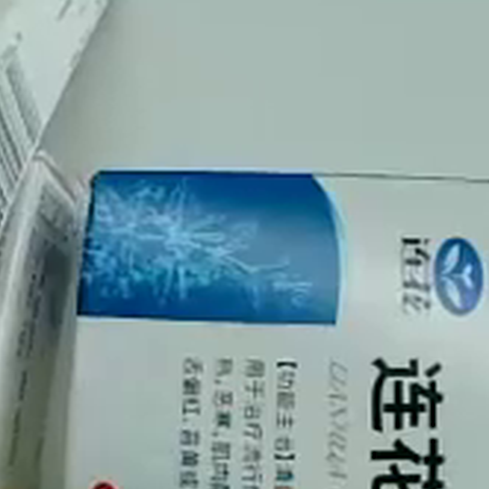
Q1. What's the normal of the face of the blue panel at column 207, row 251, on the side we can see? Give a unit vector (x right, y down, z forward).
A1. (-0.06, -0.33, -0.94)

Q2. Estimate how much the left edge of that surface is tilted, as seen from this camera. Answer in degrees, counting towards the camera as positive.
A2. -7

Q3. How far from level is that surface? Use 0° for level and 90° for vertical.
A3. 2 degrees

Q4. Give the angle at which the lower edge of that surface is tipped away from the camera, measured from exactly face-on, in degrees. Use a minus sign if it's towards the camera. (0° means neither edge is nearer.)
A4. -19

